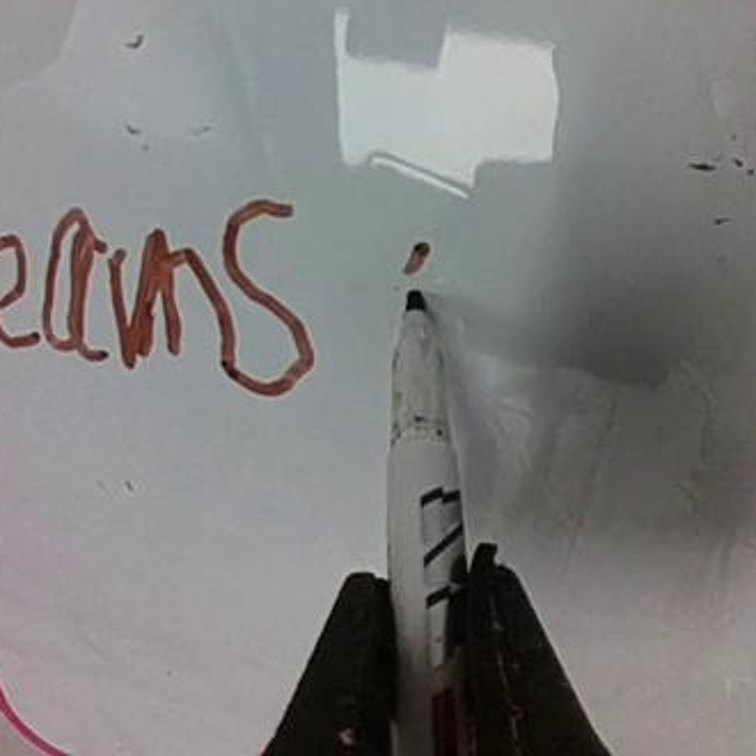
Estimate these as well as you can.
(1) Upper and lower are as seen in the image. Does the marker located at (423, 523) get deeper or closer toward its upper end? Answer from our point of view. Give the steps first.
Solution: Ends: upper (410, 292); lower (437, 755)
Axis, lower to upper (right, down, forward): [0.01, -0.60, 0.80]
Result: Deeper
